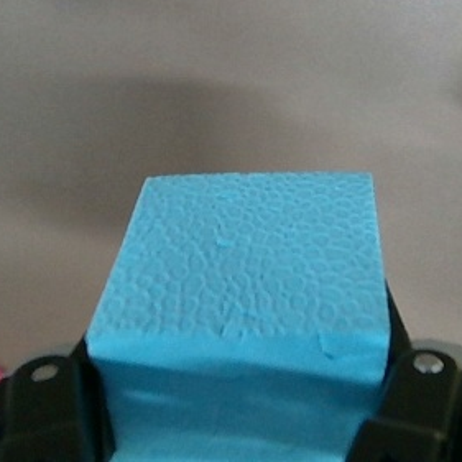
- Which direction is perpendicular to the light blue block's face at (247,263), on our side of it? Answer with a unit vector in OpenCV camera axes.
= [-0.08, -0.81, -0.58]
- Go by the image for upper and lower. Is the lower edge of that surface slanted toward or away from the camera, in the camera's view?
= toward the camera
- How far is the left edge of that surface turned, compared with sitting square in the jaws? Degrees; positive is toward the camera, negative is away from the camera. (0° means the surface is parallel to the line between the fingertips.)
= -1
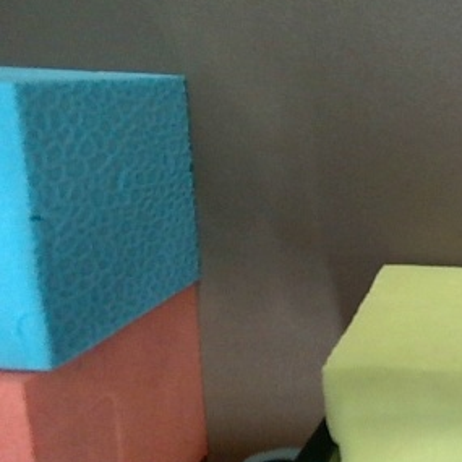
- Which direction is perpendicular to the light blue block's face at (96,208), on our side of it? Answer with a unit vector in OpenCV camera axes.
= [0.90, 0.05, -0.43]
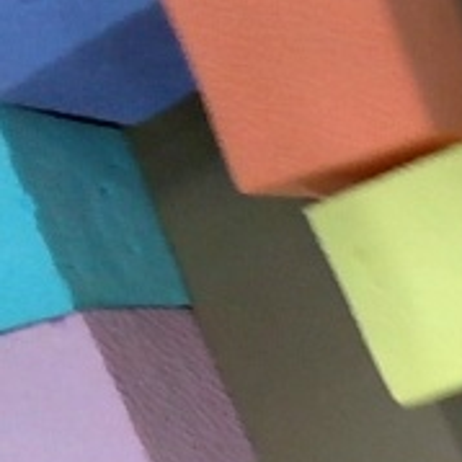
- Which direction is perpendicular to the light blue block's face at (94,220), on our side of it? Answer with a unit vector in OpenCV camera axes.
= [0.82, -0.33, -0.47]
